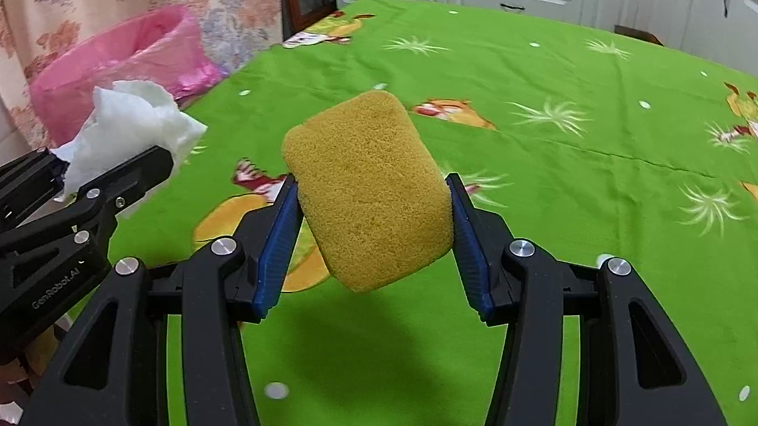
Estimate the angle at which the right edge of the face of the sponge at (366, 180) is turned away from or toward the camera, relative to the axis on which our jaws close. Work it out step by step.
Normal (right, down, forward): (-0.07, -0.24, -0.97)
Line between the fingertips: (1.00, 0.00, 0.02)
Result: toward by 5°

